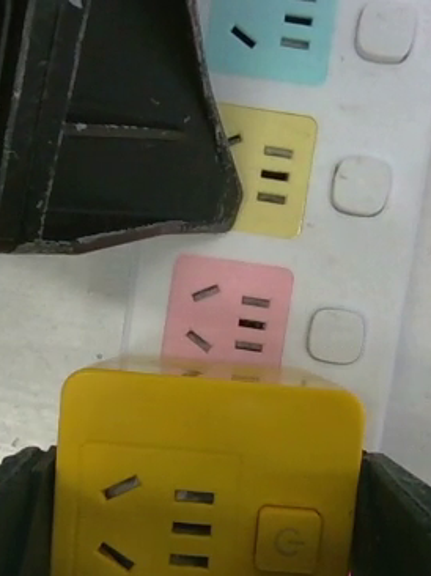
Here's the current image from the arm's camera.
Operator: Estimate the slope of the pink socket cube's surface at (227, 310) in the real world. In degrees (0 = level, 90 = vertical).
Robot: 1°
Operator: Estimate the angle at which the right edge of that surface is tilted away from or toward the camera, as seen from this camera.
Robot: 0°
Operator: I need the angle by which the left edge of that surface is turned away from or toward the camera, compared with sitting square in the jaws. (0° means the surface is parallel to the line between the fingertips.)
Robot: Away by 1°
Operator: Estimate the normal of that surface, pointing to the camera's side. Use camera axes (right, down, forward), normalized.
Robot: x=-0.02, y=-0.02, z=-1.00
